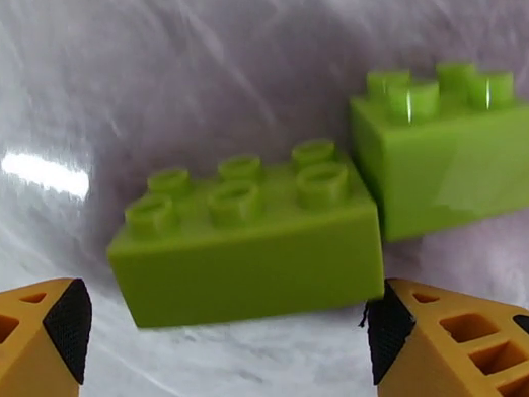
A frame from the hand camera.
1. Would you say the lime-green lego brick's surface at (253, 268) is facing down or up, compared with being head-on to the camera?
down
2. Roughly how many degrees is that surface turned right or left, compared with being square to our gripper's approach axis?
7° left
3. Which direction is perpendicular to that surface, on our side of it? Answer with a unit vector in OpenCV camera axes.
x=-0.02, y=0.40, z=-0.92
